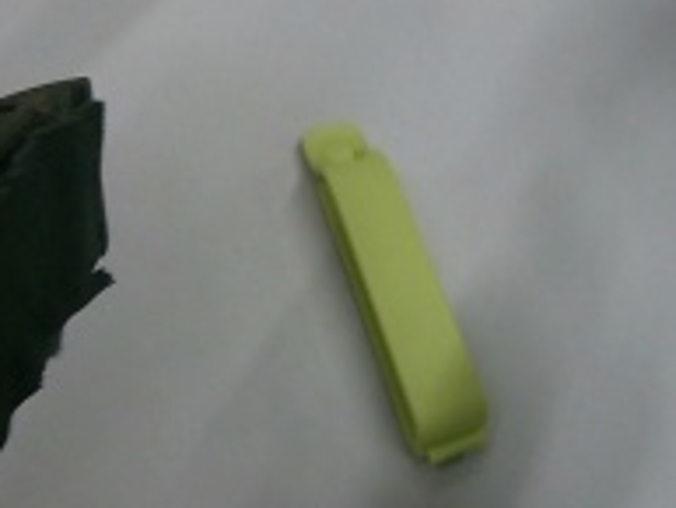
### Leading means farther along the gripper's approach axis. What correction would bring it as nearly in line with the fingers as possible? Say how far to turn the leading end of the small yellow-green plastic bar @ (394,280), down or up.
Turn it 40 degrees down.

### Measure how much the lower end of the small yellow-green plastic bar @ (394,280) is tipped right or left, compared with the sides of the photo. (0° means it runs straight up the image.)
21 degrees right.

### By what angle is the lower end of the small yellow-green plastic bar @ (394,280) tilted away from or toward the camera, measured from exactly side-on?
18 degrees toward the camera.

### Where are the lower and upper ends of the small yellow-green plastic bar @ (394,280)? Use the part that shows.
(460,457) and (333,120)

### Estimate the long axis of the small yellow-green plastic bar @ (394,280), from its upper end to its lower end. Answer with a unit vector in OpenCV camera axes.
x=0.31, y=0.88, z=-0.35

